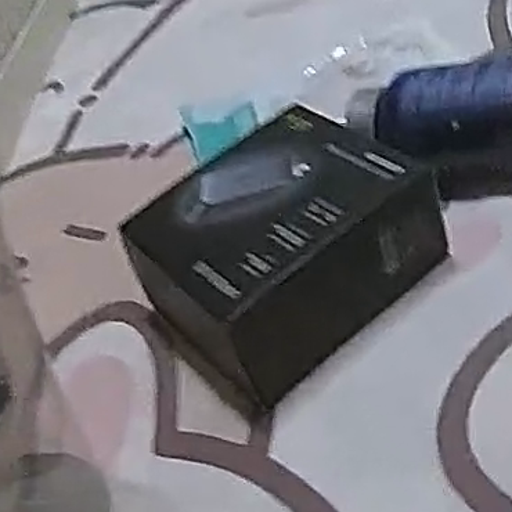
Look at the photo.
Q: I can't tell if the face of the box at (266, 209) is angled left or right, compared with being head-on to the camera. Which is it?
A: Left.
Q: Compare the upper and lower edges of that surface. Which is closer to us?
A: Lower.
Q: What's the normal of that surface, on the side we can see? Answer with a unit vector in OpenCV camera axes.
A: x=-0.33, y=-0.75, z=-0.57
